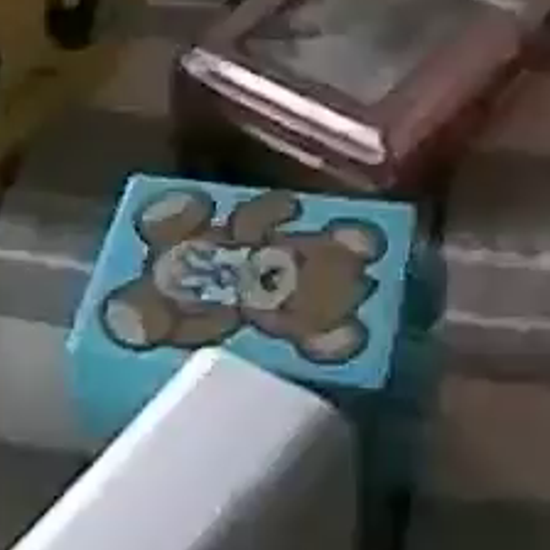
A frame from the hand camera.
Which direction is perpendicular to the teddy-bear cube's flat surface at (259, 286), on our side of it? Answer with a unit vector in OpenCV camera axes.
x=-0.04, y=-0.69, z=-0.72
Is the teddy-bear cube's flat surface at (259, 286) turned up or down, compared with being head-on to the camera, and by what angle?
up by 43°
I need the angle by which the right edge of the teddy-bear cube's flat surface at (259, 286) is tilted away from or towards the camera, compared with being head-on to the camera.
towards by 4°
